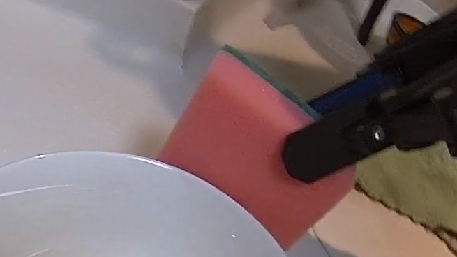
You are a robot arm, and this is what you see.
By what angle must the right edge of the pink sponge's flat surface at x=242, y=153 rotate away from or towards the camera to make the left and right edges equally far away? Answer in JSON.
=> {"turn": "away", "degrees": 15}
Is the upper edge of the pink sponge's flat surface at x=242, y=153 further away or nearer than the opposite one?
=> nearer
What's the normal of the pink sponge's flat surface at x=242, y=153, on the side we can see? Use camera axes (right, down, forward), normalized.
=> [-0.27, 0.30, -0.92]
